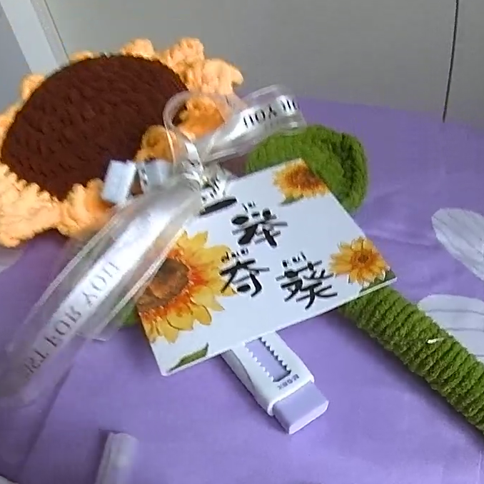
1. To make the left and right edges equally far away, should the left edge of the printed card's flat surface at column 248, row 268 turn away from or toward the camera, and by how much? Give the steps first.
Normal (right, down, forward): (-0.10, -0.63, -0.77)
Result: Turn it toward the camera by 6°
